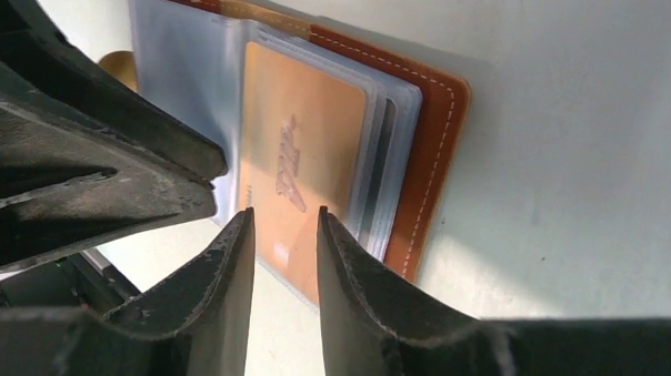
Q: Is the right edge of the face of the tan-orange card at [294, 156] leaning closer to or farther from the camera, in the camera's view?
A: Closer.
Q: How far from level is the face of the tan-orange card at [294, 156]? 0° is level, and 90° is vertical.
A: 2°.
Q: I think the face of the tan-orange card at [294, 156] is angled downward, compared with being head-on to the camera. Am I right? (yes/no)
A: Yes.
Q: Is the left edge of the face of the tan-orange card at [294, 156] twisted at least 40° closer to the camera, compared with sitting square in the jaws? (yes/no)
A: No.
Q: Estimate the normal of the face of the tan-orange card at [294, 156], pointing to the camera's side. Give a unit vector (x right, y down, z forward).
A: x=-0.68, y=0.31, z=-0.66
